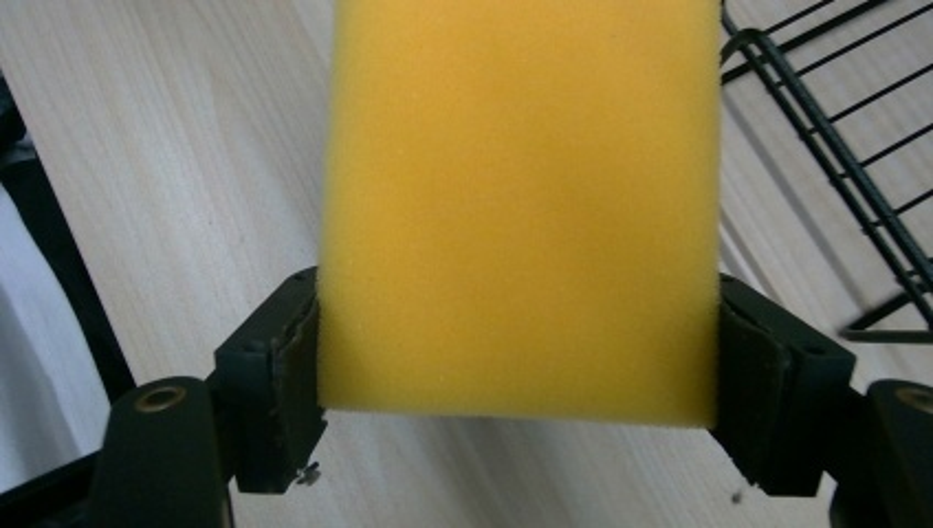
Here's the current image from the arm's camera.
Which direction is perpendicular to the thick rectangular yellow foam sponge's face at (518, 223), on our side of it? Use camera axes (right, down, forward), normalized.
(-0.03, -0.02, -1.00)
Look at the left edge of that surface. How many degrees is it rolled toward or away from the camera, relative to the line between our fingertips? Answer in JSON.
{"direction": "away", "degrees": 2}
